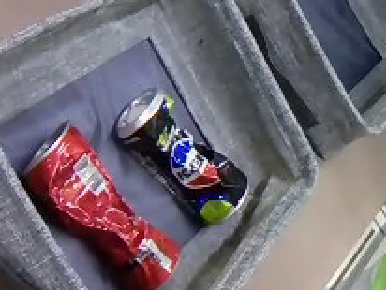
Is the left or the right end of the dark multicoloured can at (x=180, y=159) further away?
right
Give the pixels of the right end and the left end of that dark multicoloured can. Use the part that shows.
(x=236, y=210) and (x=127, y=106)
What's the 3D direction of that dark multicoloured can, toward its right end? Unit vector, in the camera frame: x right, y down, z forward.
[0.70, 0.65, 0.30]
